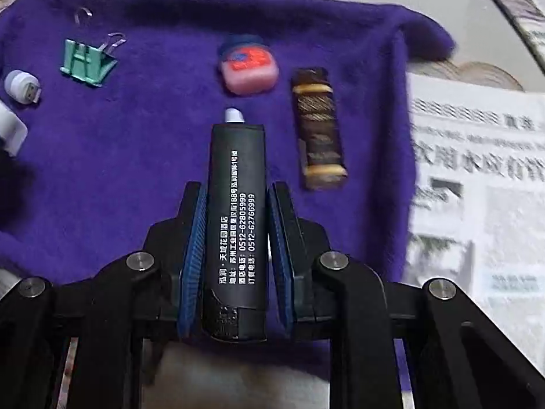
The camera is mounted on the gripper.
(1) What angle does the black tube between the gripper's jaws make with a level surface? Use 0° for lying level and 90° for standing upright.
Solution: 2°
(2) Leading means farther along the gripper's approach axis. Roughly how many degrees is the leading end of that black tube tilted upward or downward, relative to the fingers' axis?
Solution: Up by 40°
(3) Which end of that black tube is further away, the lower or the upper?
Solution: Upper
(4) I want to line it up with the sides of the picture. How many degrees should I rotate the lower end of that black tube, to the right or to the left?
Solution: 0°
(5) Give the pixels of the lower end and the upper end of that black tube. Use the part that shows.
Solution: (235, 342) and (236, 110)
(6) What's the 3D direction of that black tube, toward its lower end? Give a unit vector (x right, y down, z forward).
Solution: [0.04, 0.95, -0.31]
